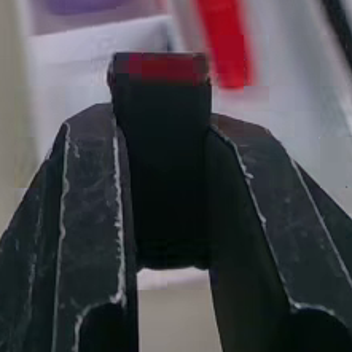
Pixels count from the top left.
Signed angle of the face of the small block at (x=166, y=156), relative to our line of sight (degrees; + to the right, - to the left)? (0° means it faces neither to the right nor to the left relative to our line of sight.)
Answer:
4
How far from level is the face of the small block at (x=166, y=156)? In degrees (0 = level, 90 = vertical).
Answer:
23 degrees
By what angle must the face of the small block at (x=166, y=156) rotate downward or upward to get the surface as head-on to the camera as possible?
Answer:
Turn it up by 7 degrees
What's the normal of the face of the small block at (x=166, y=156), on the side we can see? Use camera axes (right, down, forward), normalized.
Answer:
x=0.08, y=0.16, z=-0.98
